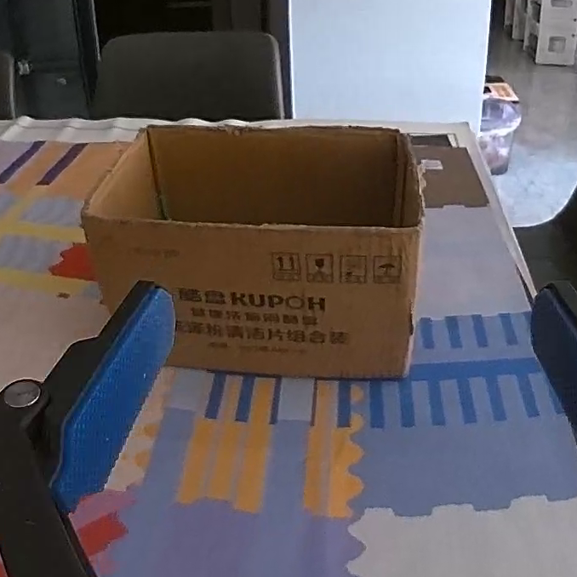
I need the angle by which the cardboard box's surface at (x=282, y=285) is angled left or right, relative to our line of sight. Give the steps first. Normal (right, down, forward): (-0.12, 0.68, -0.72)
Result: left by 10 deg
